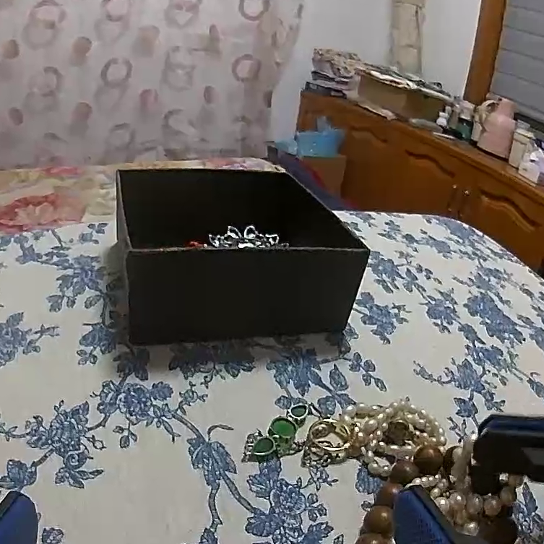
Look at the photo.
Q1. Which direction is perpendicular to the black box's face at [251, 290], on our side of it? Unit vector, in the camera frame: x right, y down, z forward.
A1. (0.31, 0.53, -0.79)

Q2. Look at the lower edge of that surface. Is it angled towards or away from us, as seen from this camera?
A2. away from us

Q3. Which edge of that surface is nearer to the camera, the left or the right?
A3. the left edge

